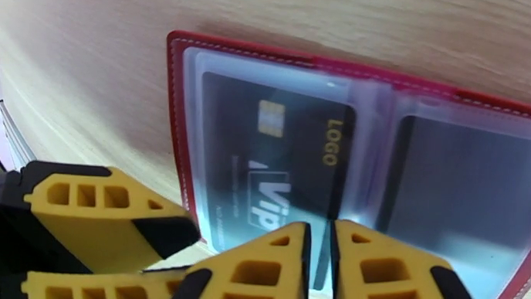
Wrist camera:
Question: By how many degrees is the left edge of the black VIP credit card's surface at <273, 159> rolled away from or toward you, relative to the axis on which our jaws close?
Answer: away by 19°

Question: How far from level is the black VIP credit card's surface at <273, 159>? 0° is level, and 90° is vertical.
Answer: 3°

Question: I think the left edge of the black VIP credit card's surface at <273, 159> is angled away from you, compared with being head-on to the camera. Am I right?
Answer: yes

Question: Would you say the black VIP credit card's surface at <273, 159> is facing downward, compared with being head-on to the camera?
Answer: yes

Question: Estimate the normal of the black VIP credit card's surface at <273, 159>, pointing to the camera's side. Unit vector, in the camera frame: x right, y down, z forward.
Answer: x=-0.46, y=0.41, z=-0.78

